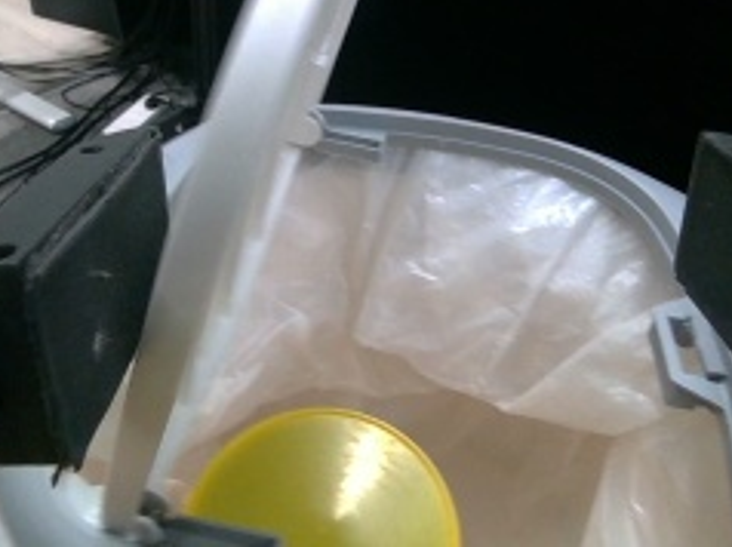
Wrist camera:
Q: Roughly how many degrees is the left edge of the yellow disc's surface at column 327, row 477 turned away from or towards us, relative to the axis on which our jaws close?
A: 3° towards us
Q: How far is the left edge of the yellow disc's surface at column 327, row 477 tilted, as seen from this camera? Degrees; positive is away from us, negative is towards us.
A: 0
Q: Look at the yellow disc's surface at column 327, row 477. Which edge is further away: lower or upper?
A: the upper edge
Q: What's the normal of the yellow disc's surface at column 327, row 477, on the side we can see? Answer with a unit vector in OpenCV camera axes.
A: x=0.04, y=-0.74, z=-0.67
